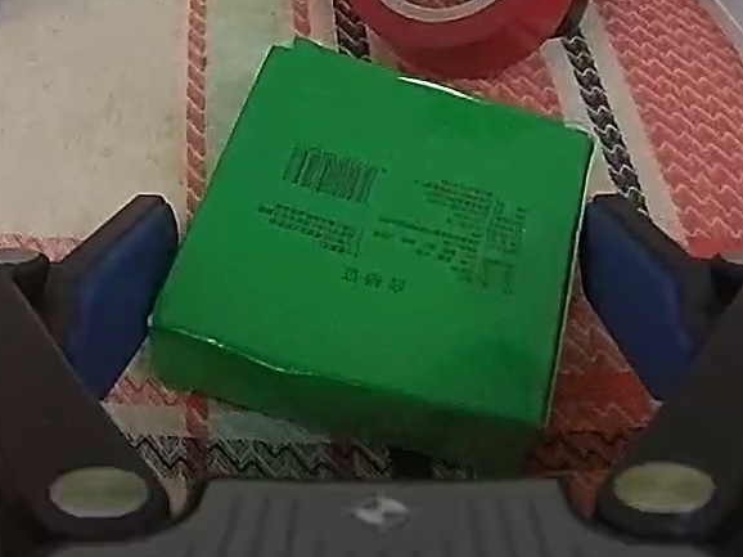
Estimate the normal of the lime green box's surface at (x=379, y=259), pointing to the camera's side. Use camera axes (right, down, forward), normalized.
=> x=0.10, y=-0.49, z=-0.87
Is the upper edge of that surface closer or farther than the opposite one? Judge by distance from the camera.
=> farther
